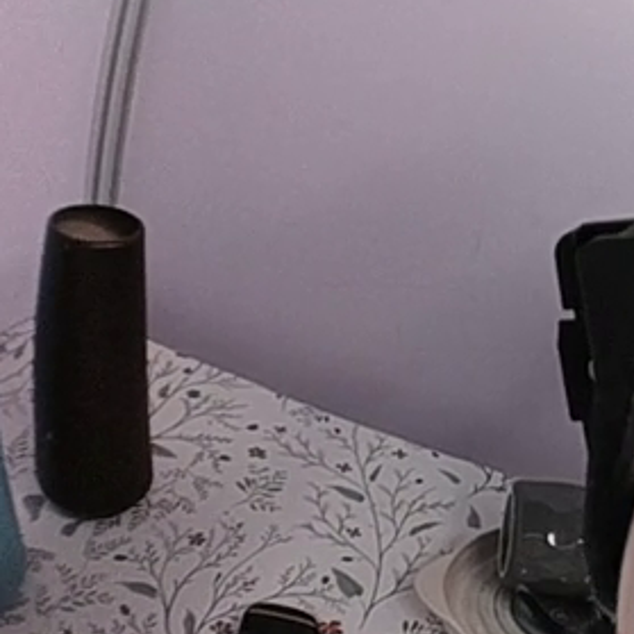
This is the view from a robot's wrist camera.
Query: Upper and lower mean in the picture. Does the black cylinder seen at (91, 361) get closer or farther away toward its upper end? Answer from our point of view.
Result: closer
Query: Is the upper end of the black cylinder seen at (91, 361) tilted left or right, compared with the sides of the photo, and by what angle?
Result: left by 2°
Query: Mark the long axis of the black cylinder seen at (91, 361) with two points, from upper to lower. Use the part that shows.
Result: (94, 206) and (103, 517)
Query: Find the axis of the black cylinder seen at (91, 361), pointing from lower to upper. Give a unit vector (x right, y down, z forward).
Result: [0.12, -0.91, -0.40]
